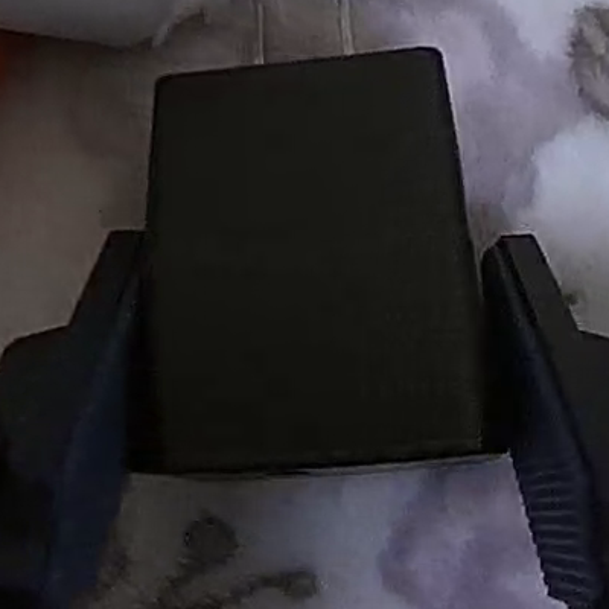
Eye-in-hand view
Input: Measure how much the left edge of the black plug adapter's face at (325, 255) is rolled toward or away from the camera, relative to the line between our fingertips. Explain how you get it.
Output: Normal (right, down, forward): x=-0.14, y=-0.25, z=-0.96
Line between the fingertips: x=1.00, y=0.00, z=0.00
Result: 8° away from the camera
